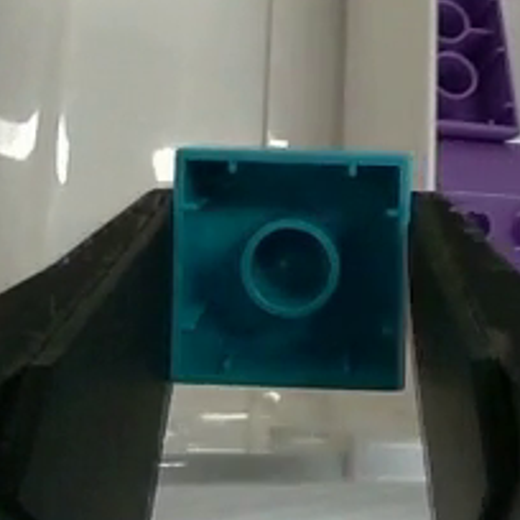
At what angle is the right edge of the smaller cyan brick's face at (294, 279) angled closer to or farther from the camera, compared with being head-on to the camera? 0°
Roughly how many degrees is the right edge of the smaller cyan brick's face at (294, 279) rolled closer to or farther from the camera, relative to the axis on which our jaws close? farther by 4°
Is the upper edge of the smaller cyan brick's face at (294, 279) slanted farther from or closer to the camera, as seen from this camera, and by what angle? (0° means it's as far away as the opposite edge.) closer by 5°
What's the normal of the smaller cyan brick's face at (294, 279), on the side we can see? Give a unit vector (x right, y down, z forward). x=-0.03, y=0.06, z=-1.00
